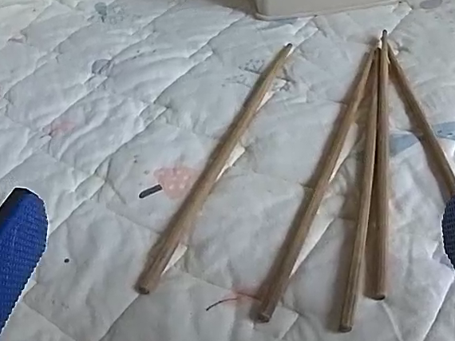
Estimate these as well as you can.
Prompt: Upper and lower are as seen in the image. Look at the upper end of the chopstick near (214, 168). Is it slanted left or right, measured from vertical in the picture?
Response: Right

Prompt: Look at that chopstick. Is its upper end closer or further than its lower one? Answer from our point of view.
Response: Further

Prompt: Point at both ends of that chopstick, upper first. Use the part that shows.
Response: (289, 43) and (138, 291)

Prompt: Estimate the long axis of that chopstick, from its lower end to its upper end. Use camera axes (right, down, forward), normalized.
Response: (0.40, -0.70, 0.58)

